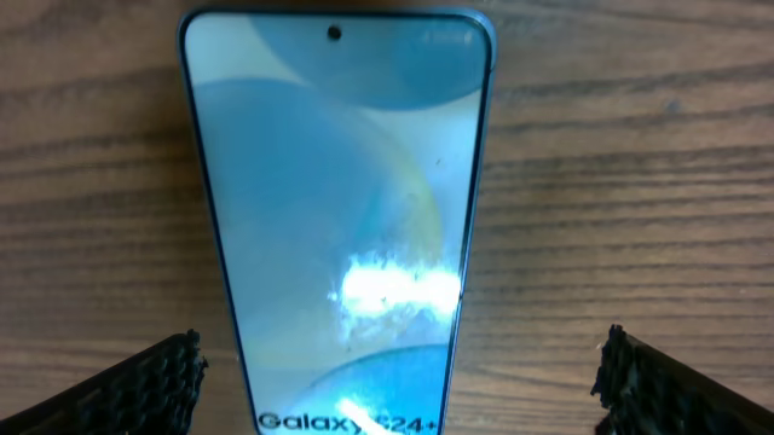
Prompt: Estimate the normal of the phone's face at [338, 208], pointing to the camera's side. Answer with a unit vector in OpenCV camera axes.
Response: (-0.02, 0.46, -0.89)

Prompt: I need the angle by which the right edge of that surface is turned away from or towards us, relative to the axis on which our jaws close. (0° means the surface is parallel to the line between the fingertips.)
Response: Towards us by 1 deg.

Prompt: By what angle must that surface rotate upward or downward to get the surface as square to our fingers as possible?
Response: Turn it upward by 1 deg.

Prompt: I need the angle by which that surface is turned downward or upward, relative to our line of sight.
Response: Downward by 26 deg.

